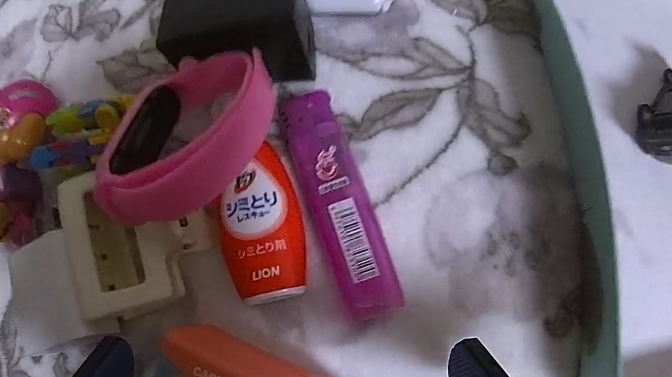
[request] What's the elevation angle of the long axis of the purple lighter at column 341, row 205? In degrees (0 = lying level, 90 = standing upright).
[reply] 0°
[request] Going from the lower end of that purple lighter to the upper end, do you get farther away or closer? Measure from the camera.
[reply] Farther away
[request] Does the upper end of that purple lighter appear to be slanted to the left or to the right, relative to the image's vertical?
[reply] Left
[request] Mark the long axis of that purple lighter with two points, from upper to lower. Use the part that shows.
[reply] column 298, row 96 and column 380, row 315
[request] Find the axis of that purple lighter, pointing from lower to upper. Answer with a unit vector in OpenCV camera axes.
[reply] x=-0.34, y=-0.90, z=0.26
